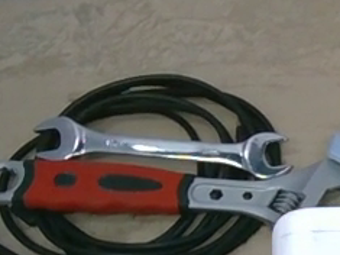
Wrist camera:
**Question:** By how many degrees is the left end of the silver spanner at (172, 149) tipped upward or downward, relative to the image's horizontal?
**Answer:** 5° up.

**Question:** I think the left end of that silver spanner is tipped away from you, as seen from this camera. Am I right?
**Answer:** Yes.

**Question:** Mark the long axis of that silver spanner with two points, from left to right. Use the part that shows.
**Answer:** (35, 137) and (290, 159)

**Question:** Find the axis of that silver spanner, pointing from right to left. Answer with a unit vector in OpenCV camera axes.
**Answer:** [-0.95, -0.05, 0.32]

